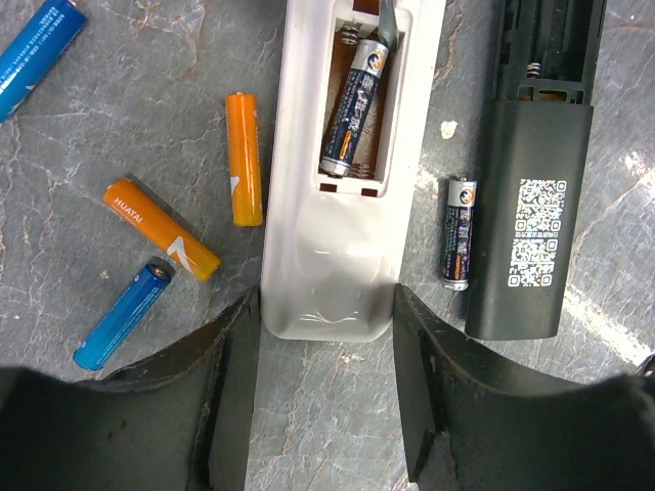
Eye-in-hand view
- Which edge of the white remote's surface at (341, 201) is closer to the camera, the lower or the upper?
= the upper edge
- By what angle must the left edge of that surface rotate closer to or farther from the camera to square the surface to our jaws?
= turn it 8 deg farther from the camera
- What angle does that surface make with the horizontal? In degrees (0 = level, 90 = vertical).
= 3 deg
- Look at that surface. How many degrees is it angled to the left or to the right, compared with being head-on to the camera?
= 9 deg to the right
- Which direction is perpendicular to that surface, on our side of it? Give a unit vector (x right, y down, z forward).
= (0.12, 0.26, -0.96)
